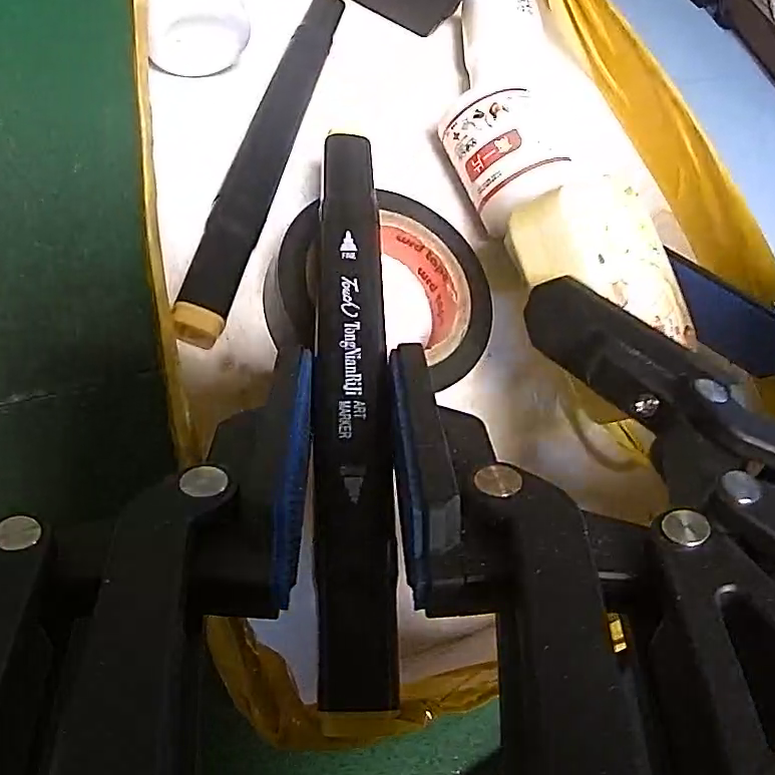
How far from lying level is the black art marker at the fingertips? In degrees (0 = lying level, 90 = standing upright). 3°
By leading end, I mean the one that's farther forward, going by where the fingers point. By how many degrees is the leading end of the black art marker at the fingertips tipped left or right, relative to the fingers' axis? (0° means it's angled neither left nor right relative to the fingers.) 0°
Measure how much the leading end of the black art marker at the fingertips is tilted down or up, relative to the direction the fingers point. 36° up
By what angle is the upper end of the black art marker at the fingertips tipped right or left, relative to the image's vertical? 1° left
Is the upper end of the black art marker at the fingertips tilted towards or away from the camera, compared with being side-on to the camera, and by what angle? 23° away from the camera
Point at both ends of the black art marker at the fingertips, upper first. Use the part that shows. 348,134 and 357,713
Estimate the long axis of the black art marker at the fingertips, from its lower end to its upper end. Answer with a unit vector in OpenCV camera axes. (-0.04, -0.93, 0.37)
